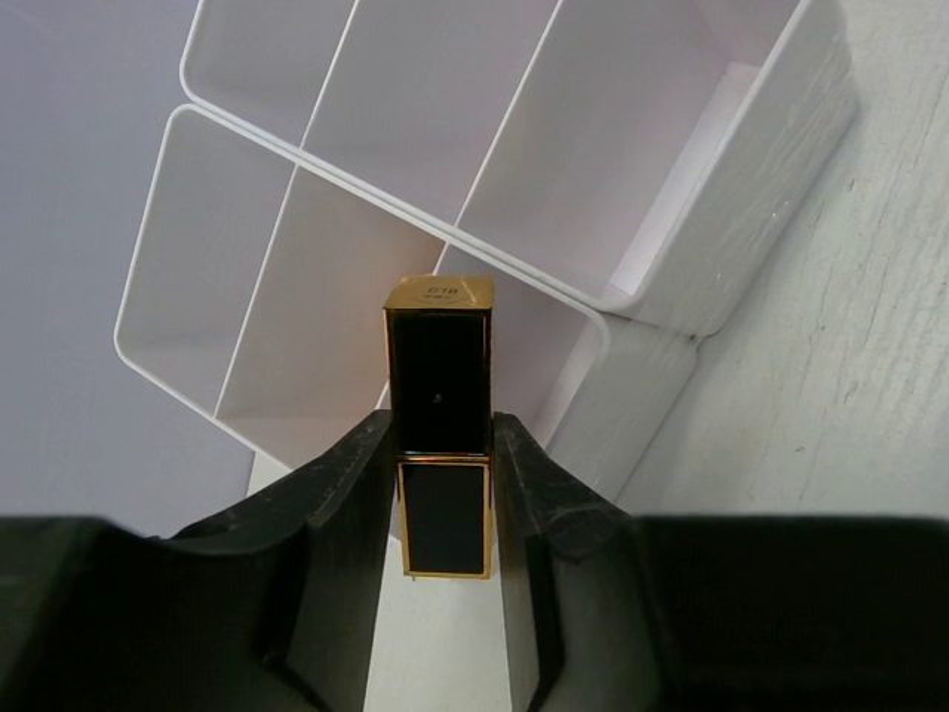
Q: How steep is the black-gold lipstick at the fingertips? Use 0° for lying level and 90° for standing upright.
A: 20 degrees.
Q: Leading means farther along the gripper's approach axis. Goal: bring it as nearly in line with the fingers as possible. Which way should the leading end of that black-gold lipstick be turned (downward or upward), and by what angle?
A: Turn it 60 degrees down.
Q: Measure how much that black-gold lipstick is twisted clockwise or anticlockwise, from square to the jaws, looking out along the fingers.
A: 3 degrees anticlockwise.
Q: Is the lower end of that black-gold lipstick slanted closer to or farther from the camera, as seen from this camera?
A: Farther.
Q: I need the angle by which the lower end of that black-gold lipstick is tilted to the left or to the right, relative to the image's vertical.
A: 4 degrees right.
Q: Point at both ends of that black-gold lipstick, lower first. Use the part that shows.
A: (451, 579) and (432, 277)
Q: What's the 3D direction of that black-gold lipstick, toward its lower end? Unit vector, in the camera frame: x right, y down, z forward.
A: [0.04, 0.94, 0.35]
